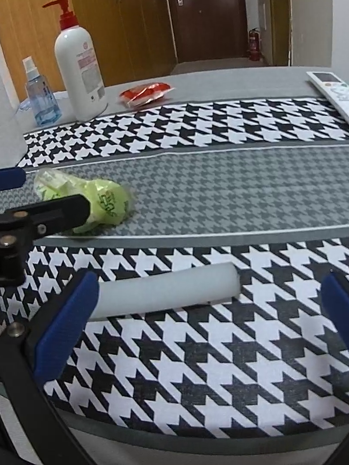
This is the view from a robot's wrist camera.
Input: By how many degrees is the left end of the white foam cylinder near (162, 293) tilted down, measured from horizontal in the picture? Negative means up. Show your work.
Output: Ends: left (86, 304); right (239, 277)
Result: 10
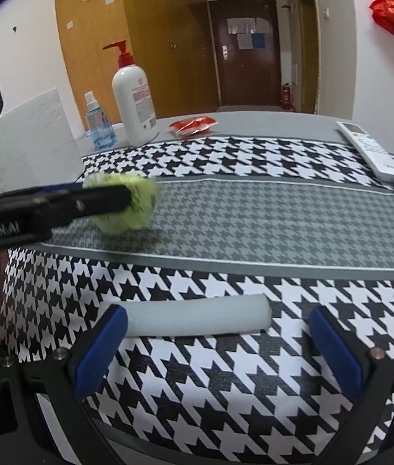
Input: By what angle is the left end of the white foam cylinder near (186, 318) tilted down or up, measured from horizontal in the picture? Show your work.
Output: Ends: left (101, 317); right (271, 311)
Result: 2 degrees down
